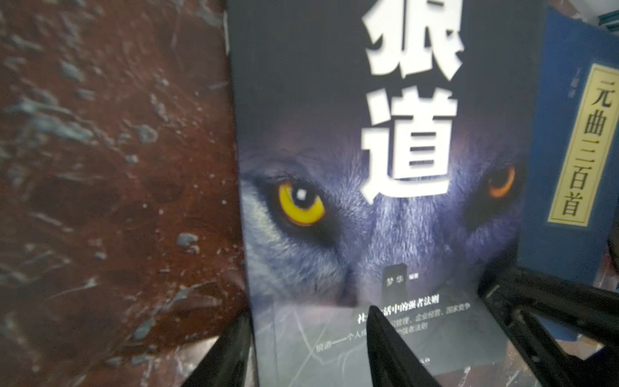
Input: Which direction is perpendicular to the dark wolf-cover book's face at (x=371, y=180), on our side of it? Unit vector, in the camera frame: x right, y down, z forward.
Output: (0.30, 0.19, -0.94)
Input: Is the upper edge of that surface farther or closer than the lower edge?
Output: Closer
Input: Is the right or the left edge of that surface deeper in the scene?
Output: Right
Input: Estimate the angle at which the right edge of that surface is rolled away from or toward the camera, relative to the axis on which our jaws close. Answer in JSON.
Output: {"direction": "away", "degrees": 17}
